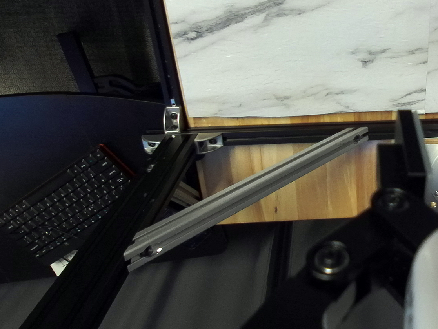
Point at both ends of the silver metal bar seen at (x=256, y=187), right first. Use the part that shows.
(x=367, y=128) and (x=122, y=258)
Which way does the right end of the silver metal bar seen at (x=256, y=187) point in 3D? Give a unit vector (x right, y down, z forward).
x=0.85, y=-0.40, z=0.35
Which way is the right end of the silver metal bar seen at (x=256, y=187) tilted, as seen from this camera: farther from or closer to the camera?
Farther.
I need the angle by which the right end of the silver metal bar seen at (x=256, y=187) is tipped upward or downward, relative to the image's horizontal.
Up by 28 deg.
